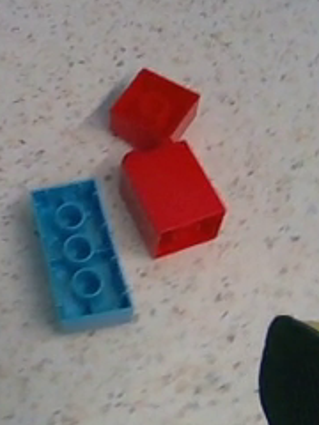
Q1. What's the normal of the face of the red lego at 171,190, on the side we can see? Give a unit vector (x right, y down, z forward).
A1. x=0.08, y=-0.40, z=-0.91

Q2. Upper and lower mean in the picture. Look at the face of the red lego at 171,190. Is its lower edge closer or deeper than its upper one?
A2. closer

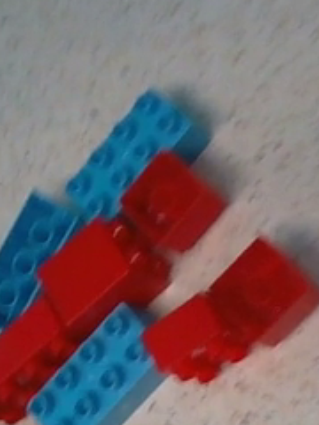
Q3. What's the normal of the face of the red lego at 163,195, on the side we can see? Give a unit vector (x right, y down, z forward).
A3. x=-0.53, y=-0.20, z=-0.83

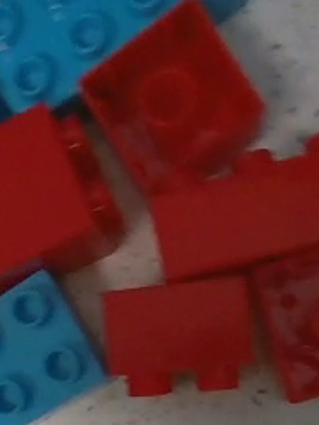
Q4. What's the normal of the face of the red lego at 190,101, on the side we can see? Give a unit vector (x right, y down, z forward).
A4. x=-0.10, y=-0.25, z=-0.96

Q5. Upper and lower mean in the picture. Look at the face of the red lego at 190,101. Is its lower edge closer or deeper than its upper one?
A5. closer

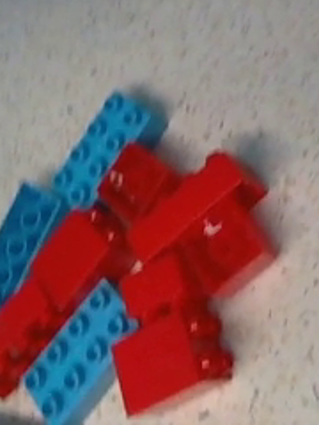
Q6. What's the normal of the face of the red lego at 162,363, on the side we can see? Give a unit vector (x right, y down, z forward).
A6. x=-0.51, y=-0.17, z=-0.84

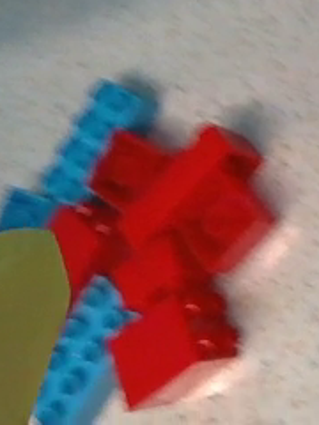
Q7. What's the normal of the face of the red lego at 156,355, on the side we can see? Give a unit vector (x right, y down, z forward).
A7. x=-0.61, y=-0.13, z=-0.78

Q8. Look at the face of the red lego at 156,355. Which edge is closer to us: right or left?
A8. right

